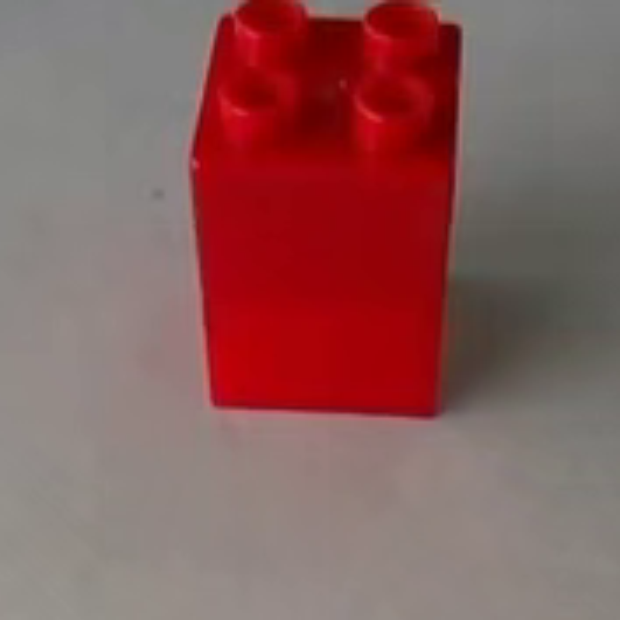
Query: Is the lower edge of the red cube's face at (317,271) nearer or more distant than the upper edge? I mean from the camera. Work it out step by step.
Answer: Normal (right, down, forward): (-0.07, 0.53, -0.84)
Result: More distant.
